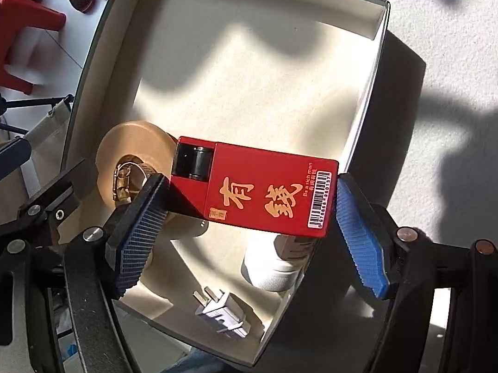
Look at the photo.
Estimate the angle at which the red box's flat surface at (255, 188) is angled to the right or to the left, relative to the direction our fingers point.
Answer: 2 degrees left.
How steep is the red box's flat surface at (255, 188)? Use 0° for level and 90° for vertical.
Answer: 11 degrees.
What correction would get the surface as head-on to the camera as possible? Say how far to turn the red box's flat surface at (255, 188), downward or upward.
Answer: Turn it 7 degrees up.
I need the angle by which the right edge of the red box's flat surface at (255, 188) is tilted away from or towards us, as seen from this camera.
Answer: 1 degree towards.
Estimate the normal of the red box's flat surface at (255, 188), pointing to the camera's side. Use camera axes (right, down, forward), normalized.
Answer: x=-0.03, y=0.11, z=-0.99
